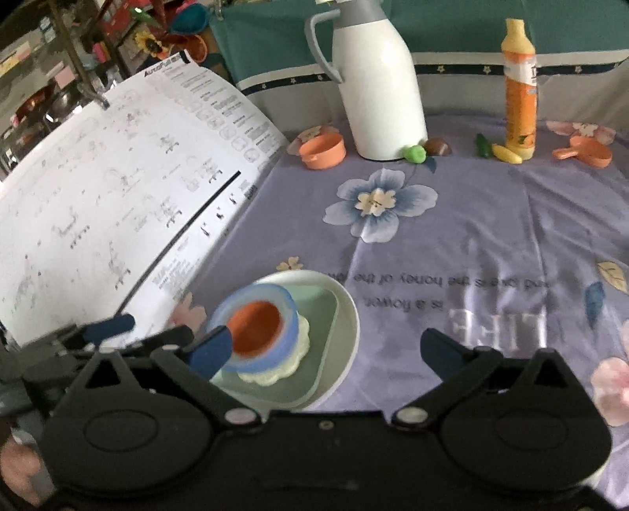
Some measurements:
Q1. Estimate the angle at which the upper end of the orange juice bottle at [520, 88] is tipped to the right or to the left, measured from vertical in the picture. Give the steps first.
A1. Ends: upper [511, 18]; lower [521, 159]
Result: 4 degrees to the left

